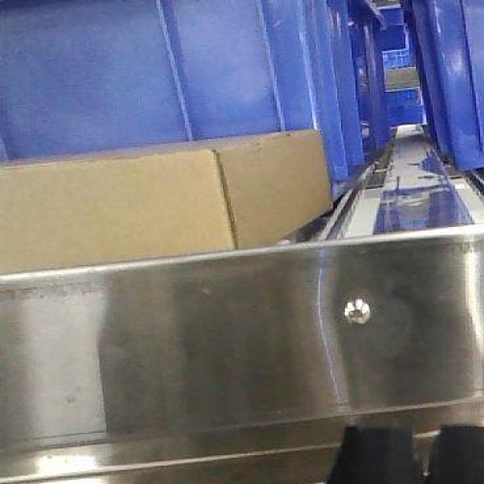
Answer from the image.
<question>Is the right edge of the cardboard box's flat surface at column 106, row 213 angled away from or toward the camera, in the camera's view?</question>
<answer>toward</answer>
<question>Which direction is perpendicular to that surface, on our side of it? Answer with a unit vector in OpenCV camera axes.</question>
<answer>[-0.37, 0.19, -0.91]</answer>
